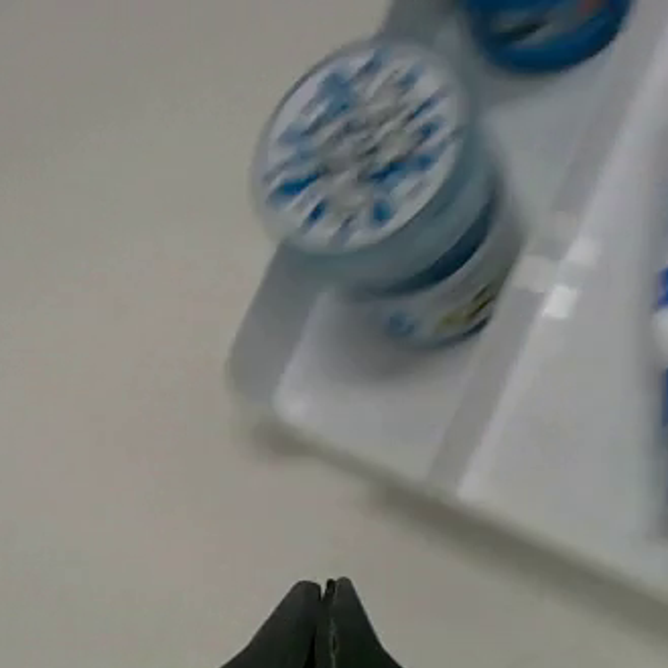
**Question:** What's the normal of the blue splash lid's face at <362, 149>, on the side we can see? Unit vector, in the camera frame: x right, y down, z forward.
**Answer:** x=-0.42, y=-0.33, z=-0.85

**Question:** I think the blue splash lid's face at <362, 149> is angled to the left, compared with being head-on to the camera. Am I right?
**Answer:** Yes

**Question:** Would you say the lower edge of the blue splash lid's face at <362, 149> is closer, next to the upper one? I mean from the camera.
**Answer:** Yes

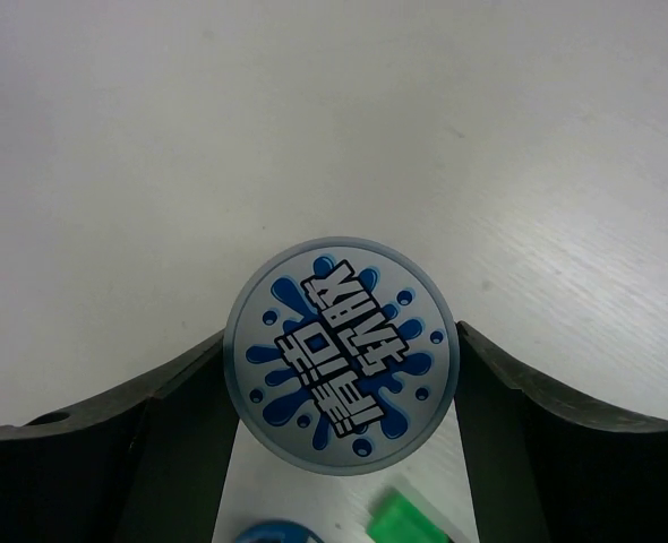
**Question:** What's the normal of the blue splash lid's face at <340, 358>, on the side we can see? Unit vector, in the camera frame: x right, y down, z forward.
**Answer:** x=-0.16, y=-0.03, z=-0.99

